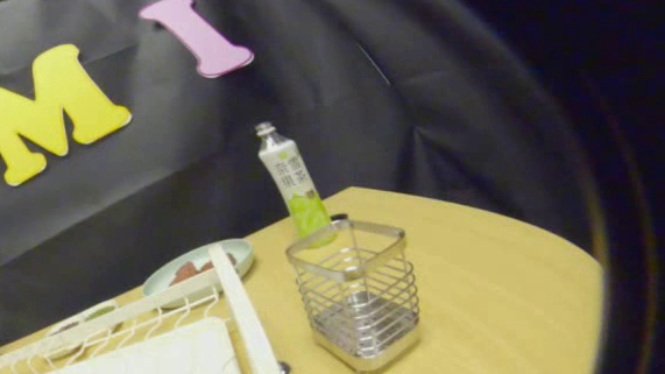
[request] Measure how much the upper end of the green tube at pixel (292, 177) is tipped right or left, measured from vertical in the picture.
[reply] left by 26 degrees
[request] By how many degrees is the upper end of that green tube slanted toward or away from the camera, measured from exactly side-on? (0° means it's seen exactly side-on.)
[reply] toward the camera by 3 degrees
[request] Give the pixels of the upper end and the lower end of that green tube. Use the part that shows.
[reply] (262, 123) and (316, 233)
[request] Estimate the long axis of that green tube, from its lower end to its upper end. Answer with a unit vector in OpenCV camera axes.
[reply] (-0.34, -0.93, -0.10)
